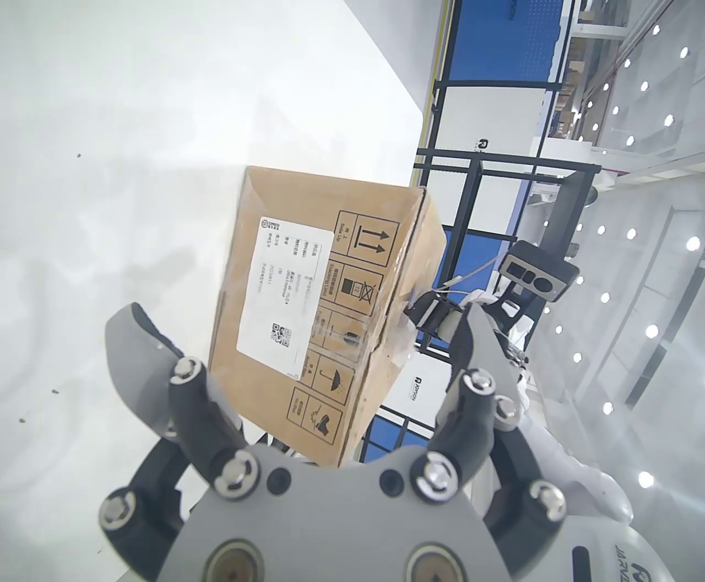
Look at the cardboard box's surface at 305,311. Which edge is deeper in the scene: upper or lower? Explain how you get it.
Normal (right, down, forward): x=-0.34, y=0.12, z=-0.93
Result: The lower edge.
